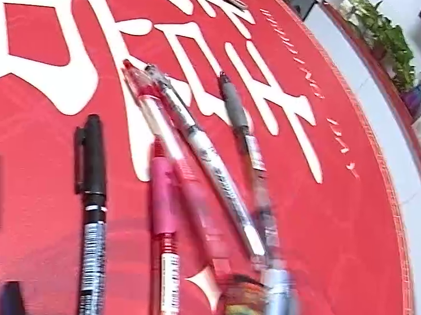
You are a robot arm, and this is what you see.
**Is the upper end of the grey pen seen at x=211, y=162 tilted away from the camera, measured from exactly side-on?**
Yes

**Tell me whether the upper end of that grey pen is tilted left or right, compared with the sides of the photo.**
Left

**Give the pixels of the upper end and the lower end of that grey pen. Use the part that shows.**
x=146, y=66 and x=262, y=266

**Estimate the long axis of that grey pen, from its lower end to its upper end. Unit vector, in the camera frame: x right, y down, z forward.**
x=-0.52, y=-0.82, z=0.25

